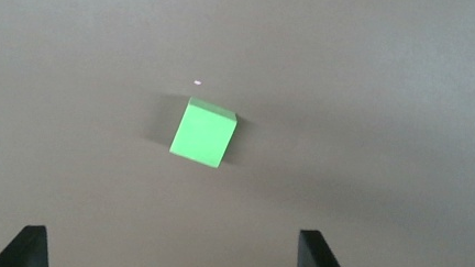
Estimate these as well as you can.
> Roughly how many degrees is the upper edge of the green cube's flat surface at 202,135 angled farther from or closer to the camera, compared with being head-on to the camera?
Closer by 13 degrees
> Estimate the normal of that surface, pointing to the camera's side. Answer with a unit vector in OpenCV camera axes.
[0.05, 0.22, -0.97]
